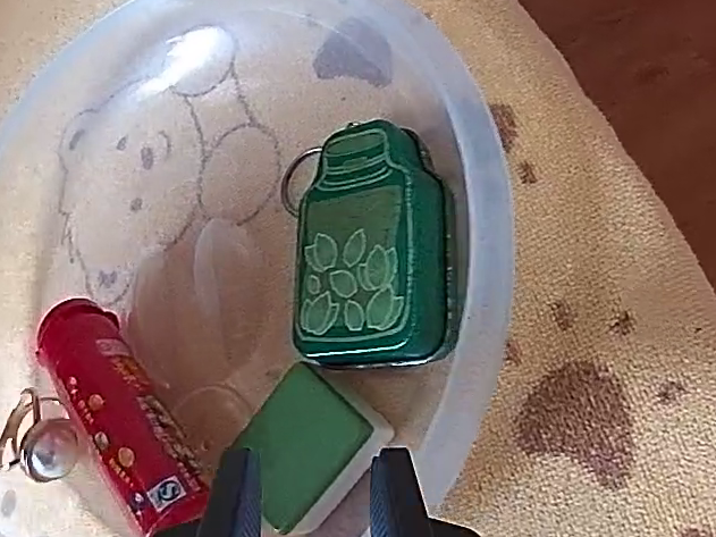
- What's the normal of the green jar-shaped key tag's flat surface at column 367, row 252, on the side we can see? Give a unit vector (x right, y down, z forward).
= (-0.54, -0.25, -0.80)
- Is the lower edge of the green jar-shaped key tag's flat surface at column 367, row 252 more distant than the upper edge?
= No.
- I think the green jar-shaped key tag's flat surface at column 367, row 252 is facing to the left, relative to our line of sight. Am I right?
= Yes.
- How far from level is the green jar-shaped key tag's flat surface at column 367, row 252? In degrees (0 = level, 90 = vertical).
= 7 degrees.
